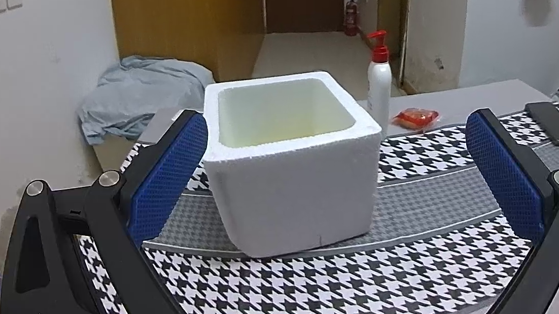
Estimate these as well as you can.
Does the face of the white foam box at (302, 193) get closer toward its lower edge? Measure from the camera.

nope

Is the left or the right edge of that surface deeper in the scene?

right

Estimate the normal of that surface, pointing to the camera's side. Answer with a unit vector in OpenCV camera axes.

x=0.15, y=0.58, z=-0.80

